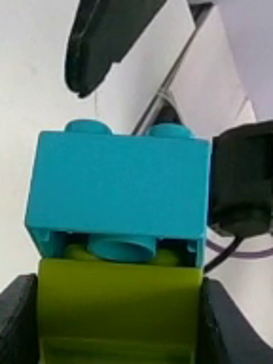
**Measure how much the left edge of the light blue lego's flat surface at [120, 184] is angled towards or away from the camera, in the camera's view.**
Away from the camera by 4 degrees.

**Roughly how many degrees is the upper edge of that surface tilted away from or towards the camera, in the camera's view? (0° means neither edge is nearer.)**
Away from the camera by 22 degrees.

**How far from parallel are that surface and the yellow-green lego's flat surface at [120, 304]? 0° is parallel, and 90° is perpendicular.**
30 degrees.

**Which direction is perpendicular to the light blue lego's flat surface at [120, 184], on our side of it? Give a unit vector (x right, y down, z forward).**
[-0.04, -0.38, -0.92]

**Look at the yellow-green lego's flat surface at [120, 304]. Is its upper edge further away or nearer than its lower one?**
Nearer.

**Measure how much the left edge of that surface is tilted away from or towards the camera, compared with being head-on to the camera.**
Away from the camera by 3 degrees.

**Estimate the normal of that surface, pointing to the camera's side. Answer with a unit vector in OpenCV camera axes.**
[-0.03, 0.13, -0.99]

